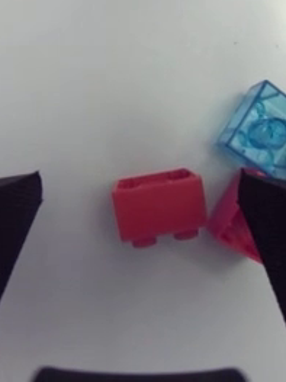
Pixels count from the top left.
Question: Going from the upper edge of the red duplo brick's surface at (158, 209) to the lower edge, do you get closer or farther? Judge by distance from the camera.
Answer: Farther.

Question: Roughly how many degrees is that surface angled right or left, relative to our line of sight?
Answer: 5 deg right.

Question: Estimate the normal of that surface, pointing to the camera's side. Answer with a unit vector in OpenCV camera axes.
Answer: x=0.03, y=0.16, z=-0.99

